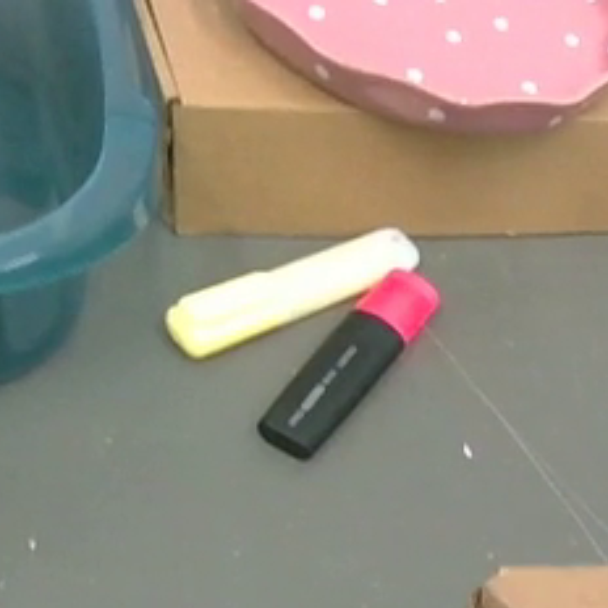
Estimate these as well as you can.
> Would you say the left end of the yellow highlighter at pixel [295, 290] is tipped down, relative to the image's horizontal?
Yes
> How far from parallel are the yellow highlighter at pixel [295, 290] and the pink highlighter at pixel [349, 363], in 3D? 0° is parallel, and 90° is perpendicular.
21°
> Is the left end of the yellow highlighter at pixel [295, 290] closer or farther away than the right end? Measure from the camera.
Closer
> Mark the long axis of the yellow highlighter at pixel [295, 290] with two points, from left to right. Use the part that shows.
[171, 337] and [416, 245]
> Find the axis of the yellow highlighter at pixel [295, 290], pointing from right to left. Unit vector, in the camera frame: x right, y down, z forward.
x=-0.81, y=0.33, z=-0.49
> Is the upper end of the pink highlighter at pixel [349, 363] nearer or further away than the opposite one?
Further away
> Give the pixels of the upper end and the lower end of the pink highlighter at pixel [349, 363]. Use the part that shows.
[424, 277] and [275, 447]
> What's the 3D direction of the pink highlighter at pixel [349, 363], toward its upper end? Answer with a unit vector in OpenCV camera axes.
x=0.56, y=-0.58, z=0.59
